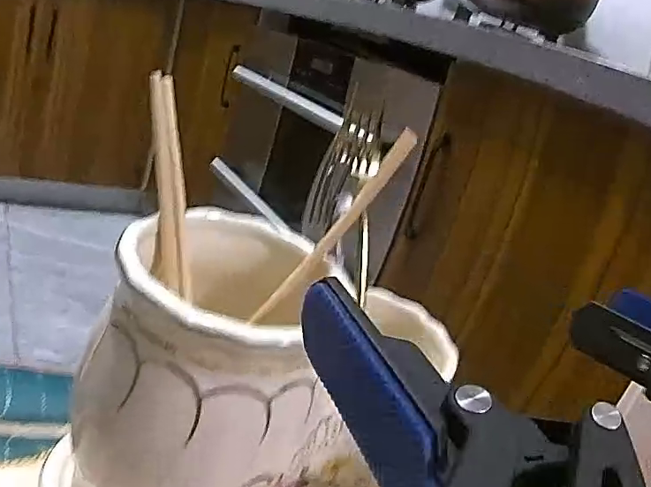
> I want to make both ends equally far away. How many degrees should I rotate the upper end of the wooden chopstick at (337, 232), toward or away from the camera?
turn it 6° away from the camera
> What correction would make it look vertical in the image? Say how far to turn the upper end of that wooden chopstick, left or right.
turn it 40° left
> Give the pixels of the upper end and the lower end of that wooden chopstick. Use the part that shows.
(414, 132) and (252, 326)
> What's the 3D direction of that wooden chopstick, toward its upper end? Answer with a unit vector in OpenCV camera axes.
x=0.65, y=-0.75, z=-0.12
